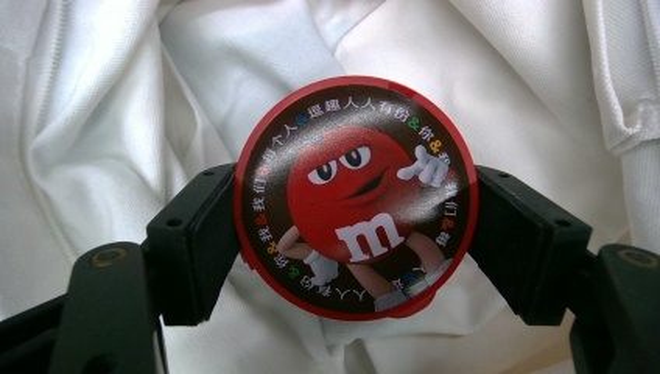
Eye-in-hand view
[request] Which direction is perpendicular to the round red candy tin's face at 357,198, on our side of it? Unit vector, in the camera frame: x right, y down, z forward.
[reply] x=-0.01, y=0.00, z=-1.00
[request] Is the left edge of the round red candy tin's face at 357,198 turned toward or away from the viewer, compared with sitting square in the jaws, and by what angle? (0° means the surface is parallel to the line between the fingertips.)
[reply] 0°
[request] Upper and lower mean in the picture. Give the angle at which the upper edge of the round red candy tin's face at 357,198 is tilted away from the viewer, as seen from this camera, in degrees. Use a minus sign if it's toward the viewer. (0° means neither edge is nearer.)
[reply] -2
